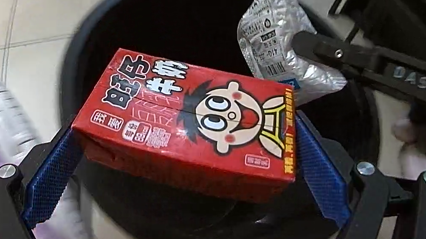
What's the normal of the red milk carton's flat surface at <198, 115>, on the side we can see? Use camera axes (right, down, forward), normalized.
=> (0.15, -0.55, -0.82)
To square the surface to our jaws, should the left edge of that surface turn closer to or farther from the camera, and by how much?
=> Turn it farther from the camera by 4°.
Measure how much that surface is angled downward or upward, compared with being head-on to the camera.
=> Up by 35°.
